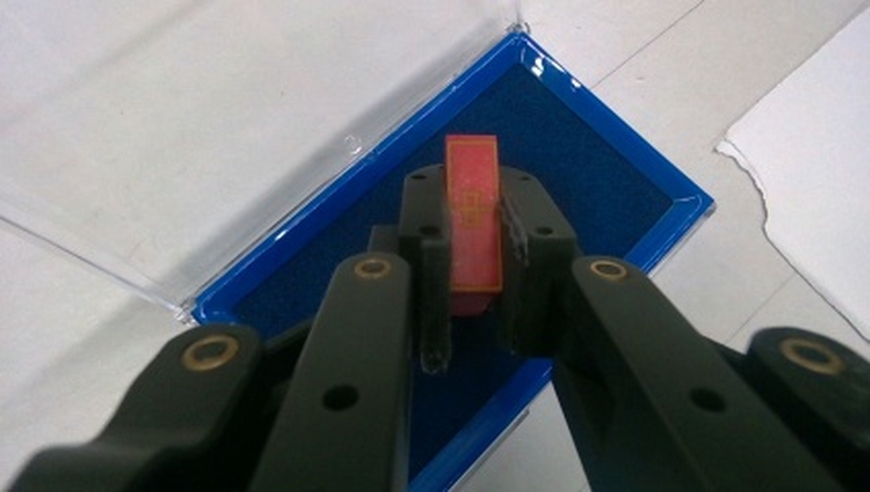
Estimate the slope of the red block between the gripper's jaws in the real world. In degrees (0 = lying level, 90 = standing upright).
2°
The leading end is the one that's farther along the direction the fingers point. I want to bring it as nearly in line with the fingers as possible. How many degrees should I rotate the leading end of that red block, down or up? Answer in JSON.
{"turn": "down", "degrees": 61}
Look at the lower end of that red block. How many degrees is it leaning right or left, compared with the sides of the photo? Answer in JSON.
{"direction": "right", "degrees": 2}
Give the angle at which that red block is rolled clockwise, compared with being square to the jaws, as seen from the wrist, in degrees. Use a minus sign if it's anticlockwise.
-2
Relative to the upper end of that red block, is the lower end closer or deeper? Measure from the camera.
closer
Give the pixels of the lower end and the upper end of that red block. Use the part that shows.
478,314 and 470,135
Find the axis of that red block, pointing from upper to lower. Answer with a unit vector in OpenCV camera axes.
[0.02, 0.98, -0.19]
